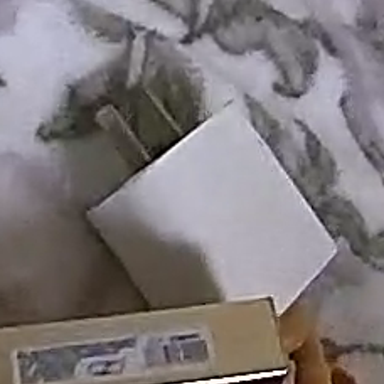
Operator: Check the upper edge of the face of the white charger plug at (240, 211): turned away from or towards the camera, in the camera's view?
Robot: away
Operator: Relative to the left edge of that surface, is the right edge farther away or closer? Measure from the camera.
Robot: farther away
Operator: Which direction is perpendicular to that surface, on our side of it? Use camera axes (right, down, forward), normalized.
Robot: [0.54, -0.39, -0.75]
